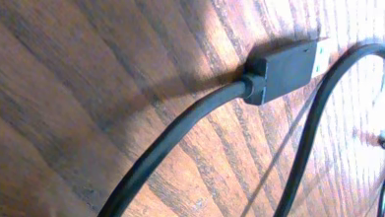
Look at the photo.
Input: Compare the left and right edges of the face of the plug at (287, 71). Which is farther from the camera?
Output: the right edge
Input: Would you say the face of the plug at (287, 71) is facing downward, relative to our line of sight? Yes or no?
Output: yes
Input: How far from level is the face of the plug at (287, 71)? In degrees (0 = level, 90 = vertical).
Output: 4°
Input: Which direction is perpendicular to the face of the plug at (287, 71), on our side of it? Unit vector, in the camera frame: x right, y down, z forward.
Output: (0.77, 0.24, -0.58)
